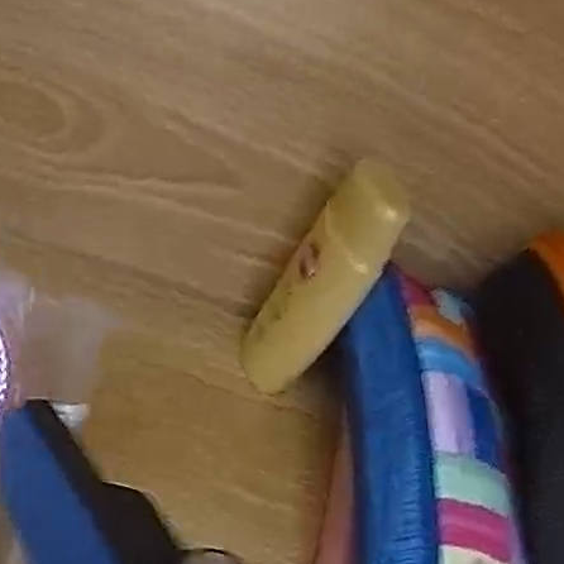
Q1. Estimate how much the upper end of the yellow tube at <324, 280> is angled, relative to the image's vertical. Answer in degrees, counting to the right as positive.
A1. 33

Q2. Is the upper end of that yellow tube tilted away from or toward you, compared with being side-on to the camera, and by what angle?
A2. 29 deg toward

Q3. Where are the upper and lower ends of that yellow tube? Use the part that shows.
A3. <389, 171> and <251, 385>

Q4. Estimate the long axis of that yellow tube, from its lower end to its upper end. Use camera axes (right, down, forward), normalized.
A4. x=0.49, y=-0.72, z=-0.50

